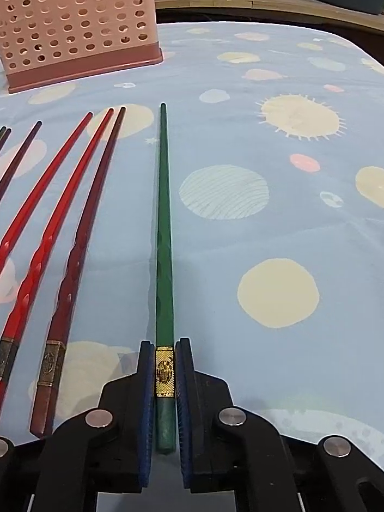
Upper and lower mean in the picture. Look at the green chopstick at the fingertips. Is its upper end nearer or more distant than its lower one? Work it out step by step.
Ends: upper 162,103; lower 166,453
Axis, lower to upper (right, down, forward): (-0.06, -0.75, 0.66)
Result: more distant
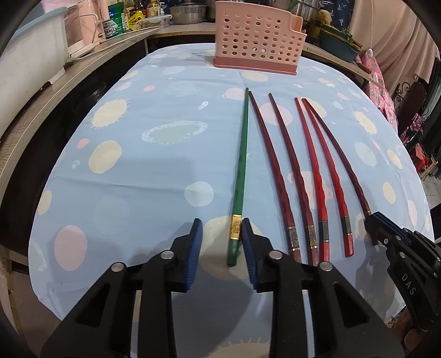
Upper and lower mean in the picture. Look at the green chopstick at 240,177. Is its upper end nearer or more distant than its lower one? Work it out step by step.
Ends: upper 247,87; lower 230,266
Axis, lower to upper (right, down, forward): (0.14, -0.85, 0.51)
Result: more distant
